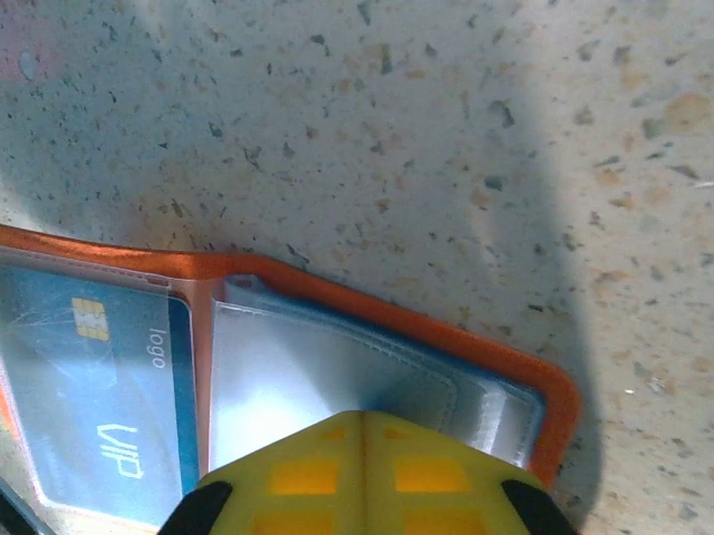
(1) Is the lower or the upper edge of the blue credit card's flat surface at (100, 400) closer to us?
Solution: The upper edge.
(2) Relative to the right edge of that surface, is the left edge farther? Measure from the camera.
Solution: Yes.
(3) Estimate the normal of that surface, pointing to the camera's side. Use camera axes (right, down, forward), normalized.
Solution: x=-0.18, y=0.36, z=-0.92
